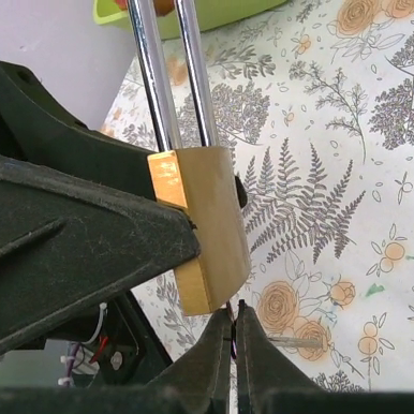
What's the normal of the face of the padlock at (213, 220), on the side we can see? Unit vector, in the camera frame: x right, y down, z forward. (0.85, -0.13, -0.51)
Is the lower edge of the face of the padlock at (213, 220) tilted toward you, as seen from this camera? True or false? true
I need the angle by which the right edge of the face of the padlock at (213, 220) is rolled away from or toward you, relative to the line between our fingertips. away by 63 degrees
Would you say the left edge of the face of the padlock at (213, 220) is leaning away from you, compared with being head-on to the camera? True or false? false
